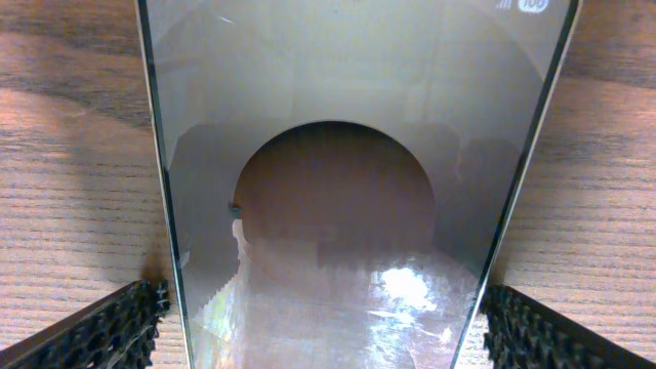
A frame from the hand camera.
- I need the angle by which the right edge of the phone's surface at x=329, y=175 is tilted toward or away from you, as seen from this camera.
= 0 degrees.
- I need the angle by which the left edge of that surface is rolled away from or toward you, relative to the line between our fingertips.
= 0 degrees.
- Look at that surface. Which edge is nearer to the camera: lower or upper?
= Upper.
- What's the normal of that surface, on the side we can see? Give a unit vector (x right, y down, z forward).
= x=-0.01, y=0.40, z=-0.92
